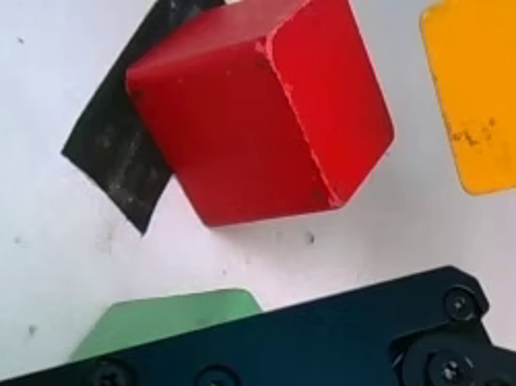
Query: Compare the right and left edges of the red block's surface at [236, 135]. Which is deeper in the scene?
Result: the left edge
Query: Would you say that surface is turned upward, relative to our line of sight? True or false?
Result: false
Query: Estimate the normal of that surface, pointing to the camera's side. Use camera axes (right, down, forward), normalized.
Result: [-0.53, 0.54, -0.66]
